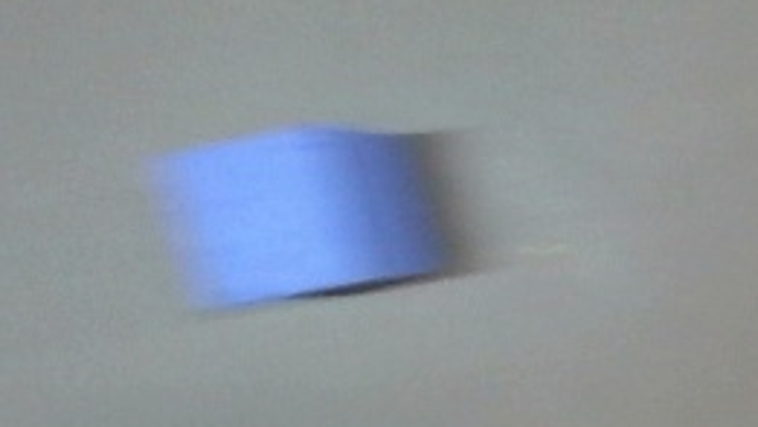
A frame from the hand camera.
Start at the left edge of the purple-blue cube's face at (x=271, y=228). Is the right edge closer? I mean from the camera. Yep
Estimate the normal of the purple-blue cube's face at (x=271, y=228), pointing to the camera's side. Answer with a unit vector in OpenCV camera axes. (-0.40, 0.06, -0.92)
